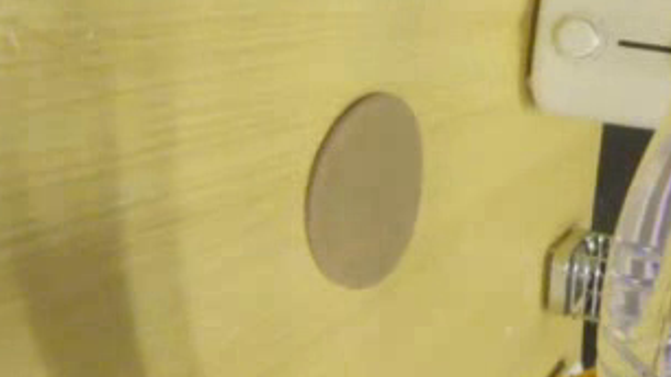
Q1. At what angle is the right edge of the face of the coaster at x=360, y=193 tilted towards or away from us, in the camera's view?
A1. 57 degrees away from us

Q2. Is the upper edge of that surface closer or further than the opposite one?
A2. closer

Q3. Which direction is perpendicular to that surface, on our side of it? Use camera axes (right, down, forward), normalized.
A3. (0.79, 0.22, -0.57)

